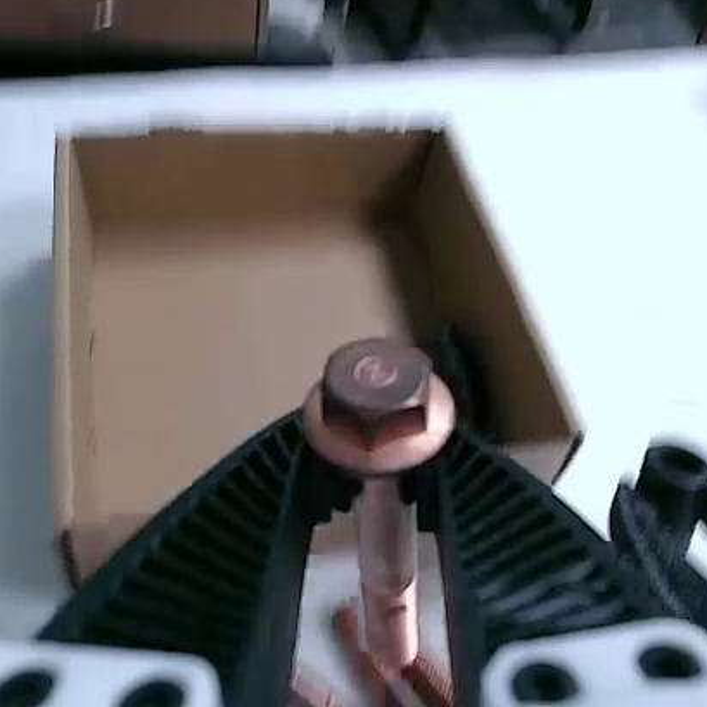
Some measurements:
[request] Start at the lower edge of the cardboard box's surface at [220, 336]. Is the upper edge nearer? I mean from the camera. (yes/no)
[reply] No
